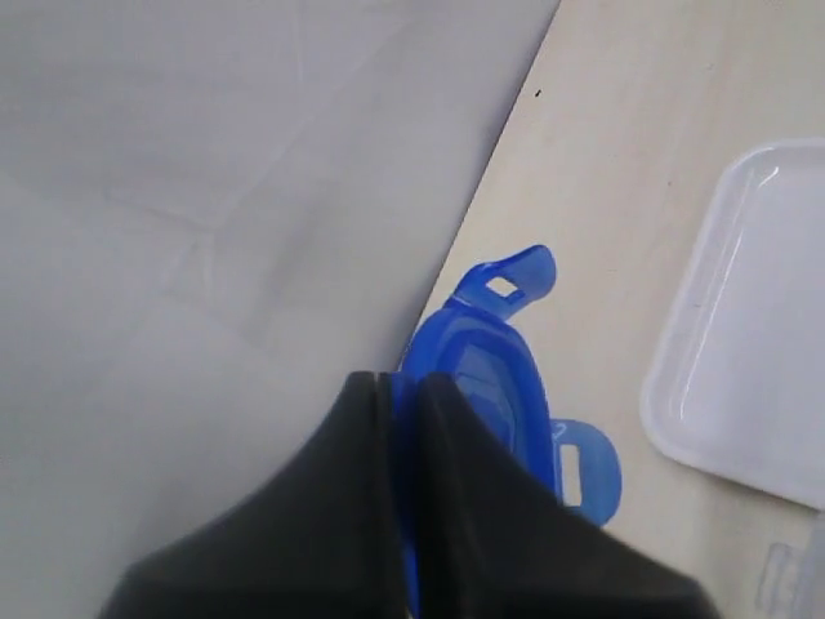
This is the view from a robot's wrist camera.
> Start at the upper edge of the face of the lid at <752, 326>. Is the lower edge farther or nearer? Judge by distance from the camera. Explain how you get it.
Normal (right, down, forward): x=-0.63, y=-0.45, z=-0.64
Result: Nearer.
